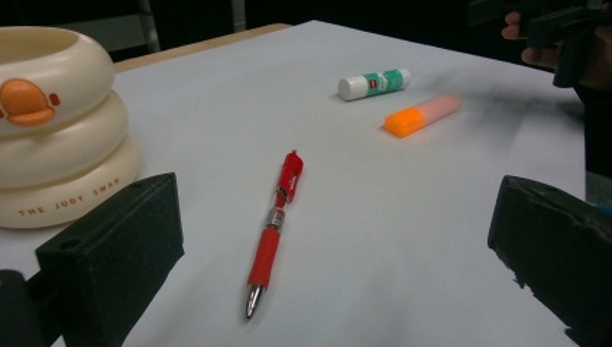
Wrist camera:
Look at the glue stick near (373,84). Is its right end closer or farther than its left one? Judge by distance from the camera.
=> Farther.
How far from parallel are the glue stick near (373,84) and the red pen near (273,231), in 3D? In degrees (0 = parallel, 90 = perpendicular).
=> 52 degrees.
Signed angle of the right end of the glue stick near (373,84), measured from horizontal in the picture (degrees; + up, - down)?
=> 10
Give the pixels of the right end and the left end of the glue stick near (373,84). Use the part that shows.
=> (410,77) and (338,90)
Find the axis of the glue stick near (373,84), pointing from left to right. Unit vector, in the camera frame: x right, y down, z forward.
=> [0.87, -0.26, 0.42]
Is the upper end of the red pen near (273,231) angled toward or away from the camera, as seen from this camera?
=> Away.
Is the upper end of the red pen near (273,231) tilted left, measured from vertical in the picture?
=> No.
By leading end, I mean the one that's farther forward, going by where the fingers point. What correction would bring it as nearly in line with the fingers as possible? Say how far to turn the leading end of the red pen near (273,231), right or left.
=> Turn it 9 degrees left.
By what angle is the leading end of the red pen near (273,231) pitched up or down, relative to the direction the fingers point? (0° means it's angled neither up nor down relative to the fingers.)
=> 19 degrees up.
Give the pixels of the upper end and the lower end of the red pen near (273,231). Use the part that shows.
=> (297,151) and (246,318)
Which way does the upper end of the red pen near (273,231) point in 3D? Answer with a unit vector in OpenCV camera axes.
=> [0.14, -0.59, 0.80]
